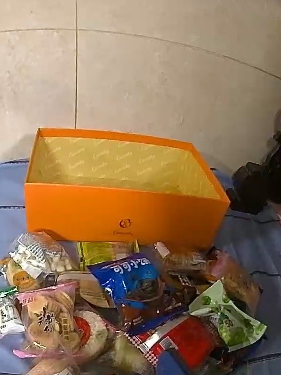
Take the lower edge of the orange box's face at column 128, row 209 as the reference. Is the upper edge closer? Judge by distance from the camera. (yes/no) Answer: Yes.
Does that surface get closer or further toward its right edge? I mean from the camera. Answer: Further.
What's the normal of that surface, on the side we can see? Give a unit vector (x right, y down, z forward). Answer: x=0.16, y=0.57, z=-0.81
